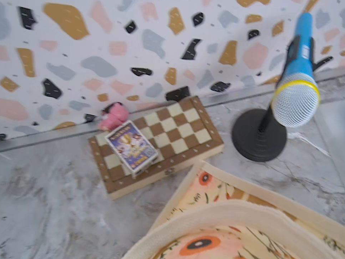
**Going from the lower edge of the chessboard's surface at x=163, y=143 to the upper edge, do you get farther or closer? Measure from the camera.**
Farther

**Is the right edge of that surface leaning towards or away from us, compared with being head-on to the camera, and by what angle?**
4° towards

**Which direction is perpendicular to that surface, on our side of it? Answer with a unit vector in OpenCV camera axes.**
x=-0.03, y=-0.56, z=-0.83

